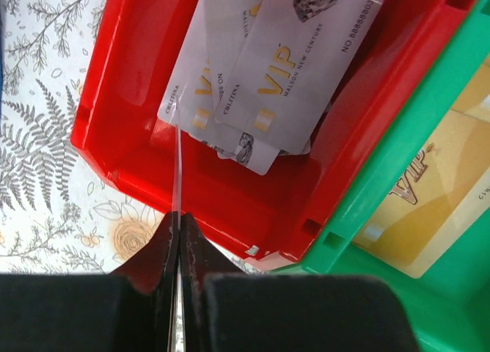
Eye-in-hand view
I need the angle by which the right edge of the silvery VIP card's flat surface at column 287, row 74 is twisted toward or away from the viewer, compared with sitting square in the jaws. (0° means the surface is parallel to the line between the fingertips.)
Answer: Toward the viewer by 18°.
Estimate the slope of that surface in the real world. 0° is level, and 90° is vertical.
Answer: 3°.
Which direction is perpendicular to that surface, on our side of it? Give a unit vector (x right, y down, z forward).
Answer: x=-0.13, y=0.20, z=-0.97
